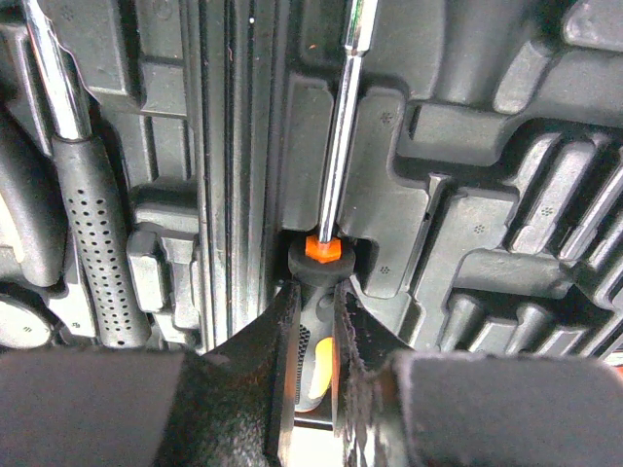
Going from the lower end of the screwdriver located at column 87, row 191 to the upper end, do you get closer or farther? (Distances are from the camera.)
closer

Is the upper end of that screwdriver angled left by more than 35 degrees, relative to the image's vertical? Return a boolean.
false

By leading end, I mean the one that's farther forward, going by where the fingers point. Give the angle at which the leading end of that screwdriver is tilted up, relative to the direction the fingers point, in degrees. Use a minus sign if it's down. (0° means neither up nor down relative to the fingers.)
75

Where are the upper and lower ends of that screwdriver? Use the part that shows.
column 40, row 0 and column 126, row 350

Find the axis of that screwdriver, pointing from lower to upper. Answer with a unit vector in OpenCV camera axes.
(0.12, -0.82, -0.57)

